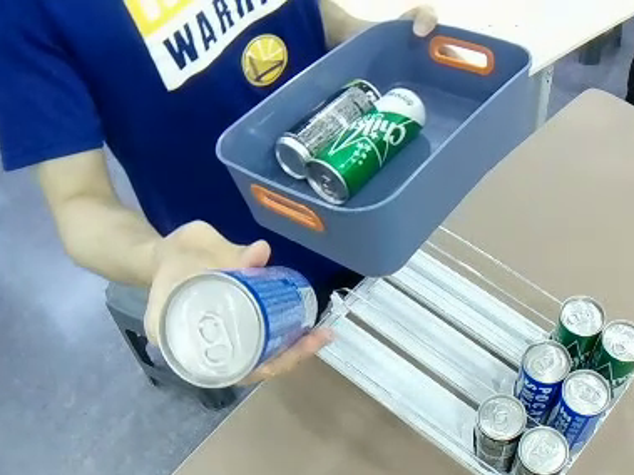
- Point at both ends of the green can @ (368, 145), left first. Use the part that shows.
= (318, 194) and (419, 98)
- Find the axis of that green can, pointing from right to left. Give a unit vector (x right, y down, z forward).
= [-0.64, 0.68, -0.35]
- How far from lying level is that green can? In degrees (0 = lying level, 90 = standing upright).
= 2°
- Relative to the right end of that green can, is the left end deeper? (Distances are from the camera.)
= No
